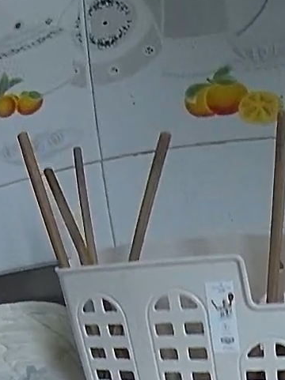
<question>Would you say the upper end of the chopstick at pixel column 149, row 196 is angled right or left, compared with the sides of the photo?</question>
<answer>Right</answer>
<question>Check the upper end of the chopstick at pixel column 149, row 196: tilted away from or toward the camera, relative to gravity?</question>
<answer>Toward</answer>
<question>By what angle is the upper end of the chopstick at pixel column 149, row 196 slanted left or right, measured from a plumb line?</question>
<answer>21° right</answer>
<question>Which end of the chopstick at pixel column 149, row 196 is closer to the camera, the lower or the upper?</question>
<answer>Upper</answer>
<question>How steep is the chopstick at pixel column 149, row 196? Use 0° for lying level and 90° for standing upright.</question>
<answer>64°</answer>
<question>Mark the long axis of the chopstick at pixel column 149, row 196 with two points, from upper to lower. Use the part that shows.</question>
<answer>column 166, row 131 and column 133, row 261</answer>
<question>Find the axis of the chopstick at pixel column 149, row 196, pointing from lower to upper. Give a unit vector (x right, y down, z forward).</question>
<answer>(0.20, -0.93, -0.31)</answer>
